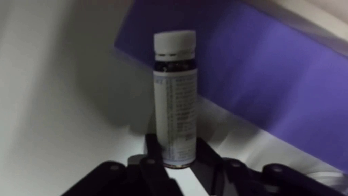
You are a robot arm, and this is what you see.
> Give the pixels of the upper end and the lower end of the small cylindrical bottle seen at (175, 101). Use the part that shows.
(173, 31) and (177, 168)
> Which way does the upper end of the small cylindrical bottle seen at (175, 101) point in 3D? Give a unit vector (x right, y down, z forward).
(-0.04, -0.97, -0.22)
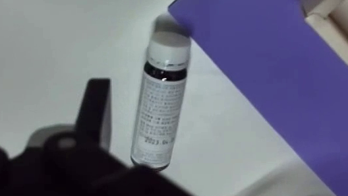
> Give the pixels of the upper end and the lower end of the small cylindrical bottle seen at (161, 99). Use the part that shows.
(173, 33) and (149, 168)
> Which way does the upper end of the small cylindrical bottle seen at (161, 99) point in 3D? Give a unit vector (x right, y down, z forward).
(0.16, -0.84, -0.51)
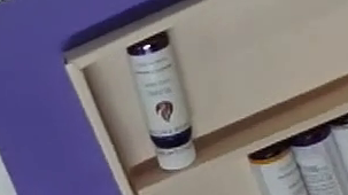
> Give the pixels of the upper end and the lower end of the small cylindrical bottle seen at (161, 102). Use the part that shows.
(145, 36) and (178, 169)
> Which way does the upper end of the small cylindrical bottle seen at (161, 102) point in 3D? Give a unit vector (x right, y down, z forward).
(-0.22, -0.92, -0.33)
